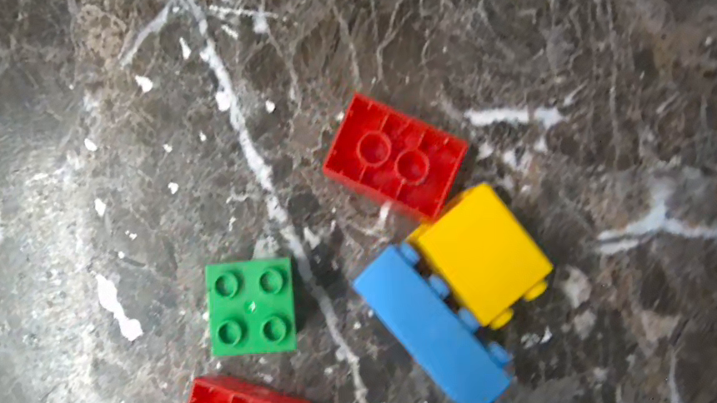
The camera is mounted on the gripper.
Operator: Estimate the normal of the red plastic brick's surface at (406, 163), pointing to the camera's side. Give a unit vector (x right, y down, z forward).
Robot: x=0.08, y=-0.08, z=-0.99
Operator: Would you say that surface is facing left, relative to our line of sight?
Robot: No
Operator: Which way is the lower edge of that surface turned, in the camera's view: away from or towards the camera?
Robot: Towards
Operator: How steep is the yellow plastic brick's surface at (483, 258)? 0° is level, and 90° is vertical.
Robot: 0°
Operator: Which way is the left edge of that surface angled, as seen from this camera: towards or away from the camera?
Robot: Towards
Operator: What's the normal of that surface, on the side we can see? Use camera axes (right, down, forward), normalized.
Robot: x=0.10, y=-0.07, z=-0.99
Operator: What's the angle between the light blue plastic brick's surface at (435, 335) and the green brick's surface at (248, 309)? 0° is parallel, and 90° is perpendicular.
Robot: 4°
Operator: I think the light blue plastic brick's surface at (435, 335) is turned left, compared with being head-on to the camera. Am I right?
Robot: No
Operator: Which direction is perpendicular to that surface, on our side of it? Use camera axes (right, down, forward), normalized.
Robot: x=0.10, y=-0.08, z=-0.99
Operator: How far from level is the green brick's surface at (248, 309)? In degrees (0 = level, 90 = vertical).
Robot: 4°
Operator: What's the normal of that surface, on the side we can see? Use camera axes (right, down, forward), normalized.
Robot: x=0.17, y=-0.06, z=-0.98
